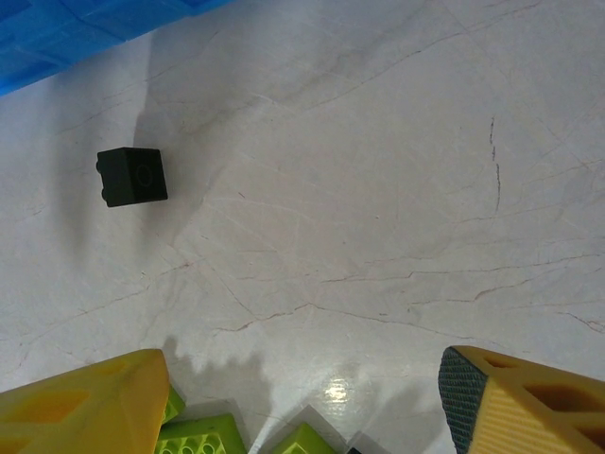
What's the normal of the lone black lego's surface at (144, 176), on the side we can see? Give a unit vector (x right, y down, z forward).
x=0.95, y=-0.09, z=-0.28

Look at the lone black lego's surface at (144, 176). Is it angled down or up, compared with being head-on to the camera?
up

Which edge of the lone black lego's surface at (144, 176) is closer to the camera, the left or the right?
the left edge

